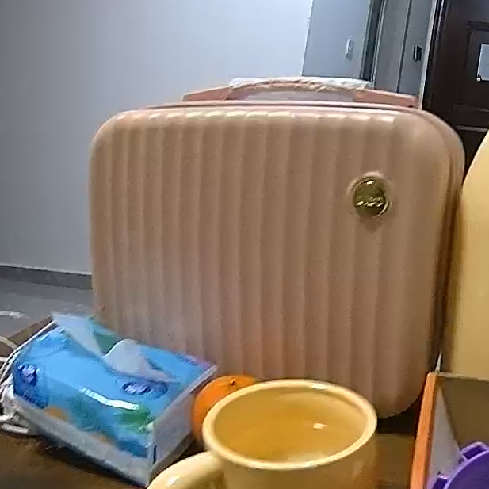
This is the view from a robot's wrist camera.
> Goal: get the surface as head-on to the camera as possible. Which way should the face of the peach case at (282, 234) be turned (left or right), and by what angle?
Turn it right by 23 deg.
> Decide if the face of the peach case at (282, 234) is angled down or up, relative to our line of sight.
Down.
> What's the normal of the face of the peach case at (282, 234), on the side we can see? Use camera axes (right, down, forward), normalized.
(-0.44, 0.19, -0.88)
